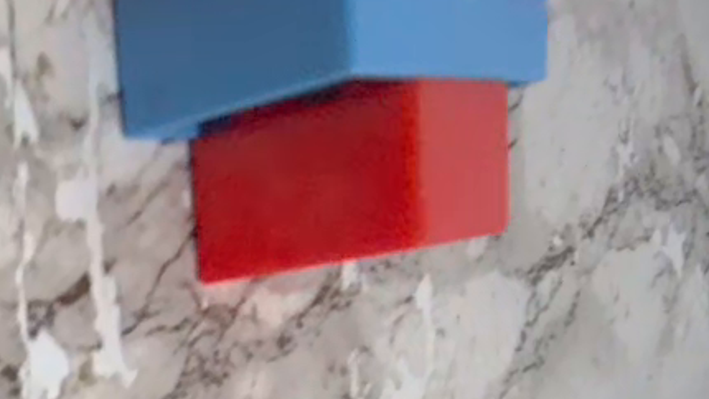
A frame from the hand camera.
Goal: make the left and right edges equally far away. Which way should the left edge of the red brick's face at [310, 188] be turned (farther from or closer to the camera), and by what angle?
Turn it 26 deg closer to the camera
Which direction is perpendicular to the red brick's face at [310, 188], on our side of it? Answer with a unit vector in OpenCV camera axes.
(-0.40, 0.11, -0.91)
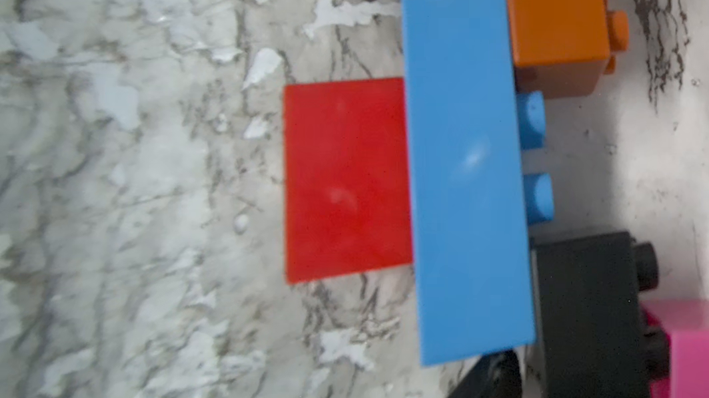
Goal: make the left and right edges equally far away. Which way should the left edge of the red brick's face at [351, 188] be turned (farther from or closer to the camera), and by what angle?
Turn it 20 deg closer to the camera
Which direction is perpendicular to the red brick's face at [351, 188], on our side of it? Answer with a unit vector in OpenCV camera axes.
(-0.34, 0.00, -0.94)
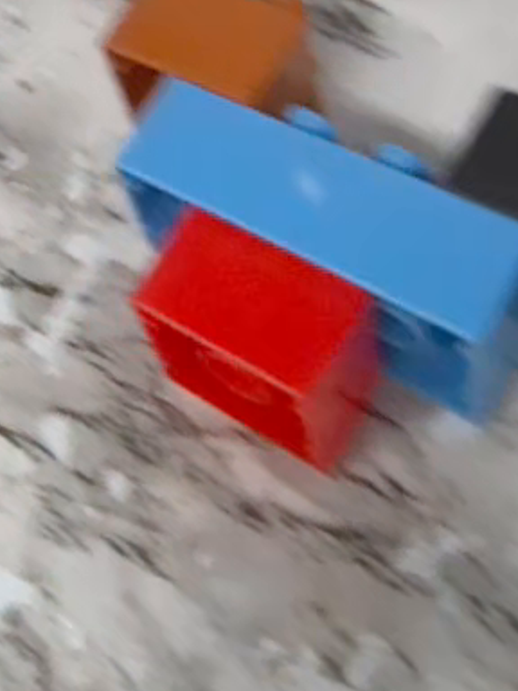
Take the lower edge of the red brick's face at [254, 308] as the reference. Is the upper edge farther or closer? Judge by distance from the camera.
Farther
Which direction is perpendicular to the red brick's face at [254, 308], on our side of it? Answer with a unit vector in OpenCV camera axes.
(-0.11, -0.37, -0.92)
